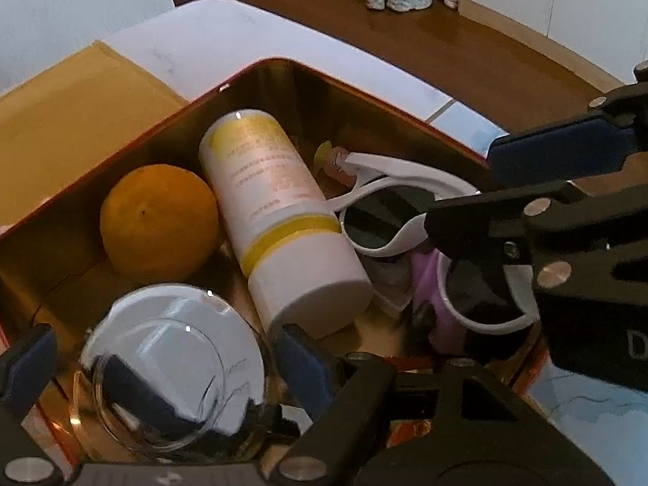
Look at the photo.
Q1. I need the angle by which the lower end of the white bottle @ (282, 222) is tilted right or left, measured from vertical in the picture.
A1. Right by 22 degrees

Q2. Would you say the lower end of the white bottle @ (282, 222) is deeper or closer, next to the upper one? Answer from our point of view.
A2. Closer

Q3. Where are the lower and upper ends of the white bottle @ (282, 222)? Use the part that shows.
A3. (325, 335) and (235, 110)

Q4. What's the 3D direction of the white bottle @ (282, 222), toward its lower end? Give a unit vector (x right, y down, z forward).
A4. [0.36, 0.79, -0.50]

